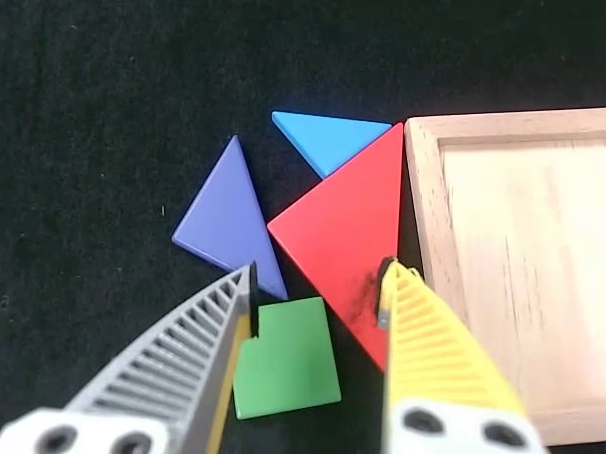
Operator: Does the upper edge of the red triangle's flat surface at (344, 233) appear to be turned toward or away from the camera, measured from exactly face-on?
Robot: Away from the camera
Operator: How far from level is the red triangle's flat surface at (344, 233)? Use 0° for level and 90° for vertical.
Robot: 2 degrees
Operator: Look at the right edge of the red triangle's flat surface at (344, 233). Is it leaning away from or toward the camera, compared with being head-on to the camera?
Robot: Away from the camera
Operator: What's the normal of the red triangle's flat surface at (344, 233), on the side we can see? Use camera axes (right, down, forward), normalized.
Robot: [0.08, -0.21, -0.97]
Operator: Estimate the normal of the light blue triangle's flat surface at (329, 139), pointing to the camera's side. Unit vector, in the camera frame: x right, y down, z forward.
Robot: [0.07, -0.19, -0.98]
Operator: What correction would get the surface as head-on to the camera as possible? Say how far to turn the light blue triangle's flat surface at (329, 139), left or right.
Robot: Turn it 8 degrees left
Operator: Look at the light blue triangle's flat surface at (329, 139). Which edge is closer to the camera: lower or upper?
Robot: The lower edge
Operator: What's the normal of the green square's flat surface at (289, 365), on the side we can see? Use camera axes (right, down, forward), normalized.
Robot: [0.07, -0.22, -0.97]
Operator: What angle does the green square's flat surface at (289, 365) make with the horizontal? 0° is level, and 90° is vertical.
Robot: 1 degree
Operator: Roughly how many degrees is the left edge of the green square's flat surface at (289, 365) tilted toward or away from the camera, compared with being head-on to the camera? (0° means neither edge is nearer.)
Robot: 2 degrees toward the camera
